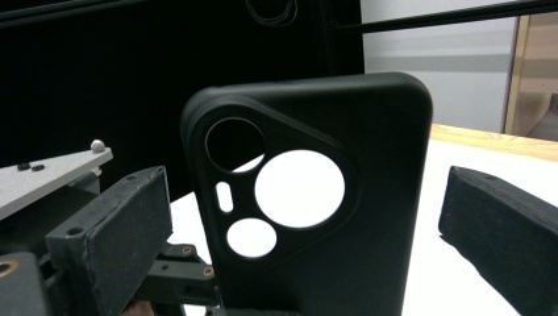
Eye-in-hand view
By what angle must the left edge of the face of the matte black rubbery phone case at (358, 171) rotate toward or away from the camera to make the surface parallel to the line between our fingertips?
Turn it 3 degrees toward the camera.
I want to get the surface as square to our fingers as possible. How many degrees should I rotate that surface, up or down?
Turn it 1 degree up.
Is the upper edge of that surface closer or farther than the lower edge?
Closer.
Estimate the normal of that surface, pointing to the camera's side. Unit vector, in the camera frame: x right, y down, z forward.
x=-0.05, y=0.33, z=-0.94
